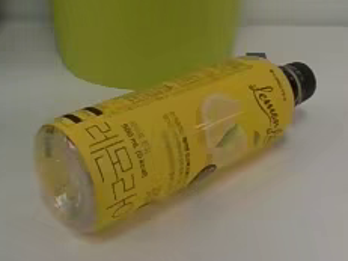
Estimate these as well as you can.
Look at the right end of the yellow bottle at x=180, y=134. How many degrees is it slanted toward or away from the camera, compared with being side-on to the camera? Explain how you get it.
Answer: Ends: right x=314, y=76; left x=42, y=193
Axis, left to right (right, down, forward): x=0.76, y=-0.32, z=0.57
Result: away by 38°
